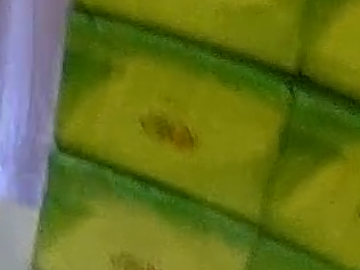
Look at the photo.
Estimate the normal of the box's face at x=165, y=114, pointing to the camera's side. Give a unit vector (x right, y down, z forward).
x=-0.16, y=0.29, z=-0.94
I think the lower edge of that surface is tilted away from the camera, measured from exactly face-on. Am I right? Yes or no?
Yes
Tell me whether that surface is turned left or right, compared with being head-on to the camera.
Left
